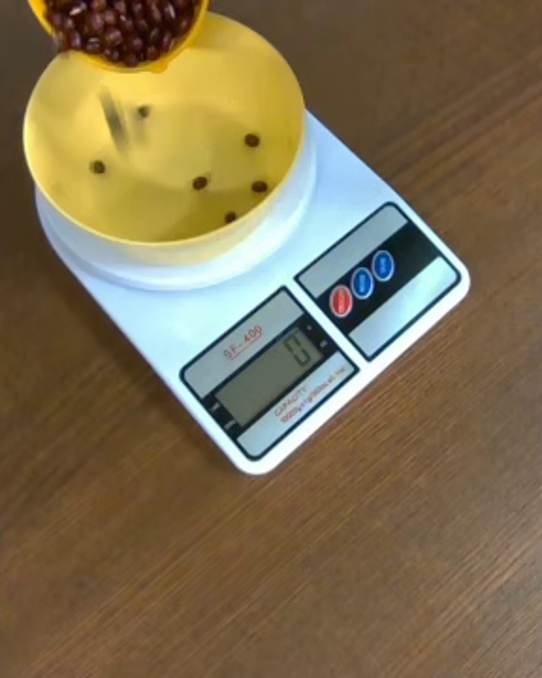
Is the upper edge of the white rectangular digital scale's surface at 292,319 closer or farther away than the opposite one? farther away
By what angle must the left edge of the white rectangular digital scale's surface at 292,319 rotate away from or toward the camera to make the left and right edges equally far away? turn it 5 degrees away from the camera
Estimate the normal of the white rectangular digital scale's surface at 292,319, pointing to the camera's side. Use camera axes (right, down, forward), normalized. [0.06, -0.24, -0.97]
